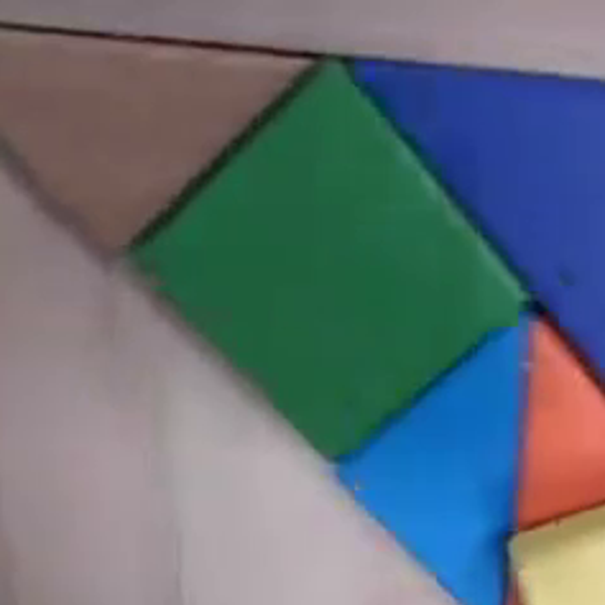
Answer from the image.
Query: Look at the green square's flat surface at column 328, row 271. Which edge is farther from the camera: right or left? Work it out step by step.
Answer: Normal (right, down, forward): (-0.27, 0.25, -0.93)
Result: the left edge
